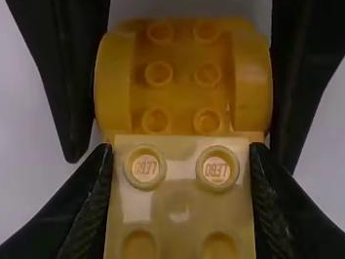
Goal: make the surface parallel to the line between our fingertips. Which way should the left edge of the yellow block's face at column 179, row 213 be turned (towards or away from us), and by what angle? Turn it 2 degrees towards us
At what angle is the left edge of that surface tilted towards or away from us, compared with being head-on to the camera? 1 degree away from us
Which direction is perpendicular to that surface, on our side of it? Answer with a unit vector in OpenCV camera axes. (-0.03, -0.13, -0.99)
